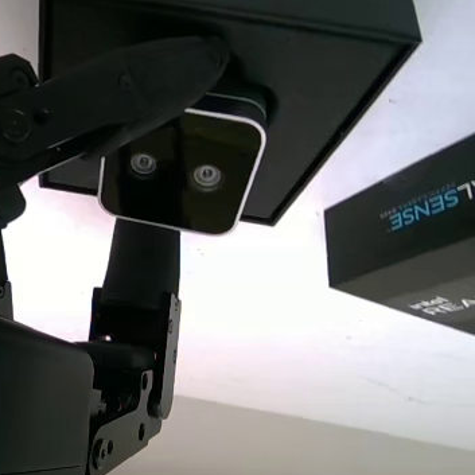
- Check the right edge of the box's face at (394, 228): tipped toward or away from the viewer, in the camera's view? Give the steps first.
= Normal (right, down, forward): [-0.80, -0.21, -0.56]
Result: Toward the viewer
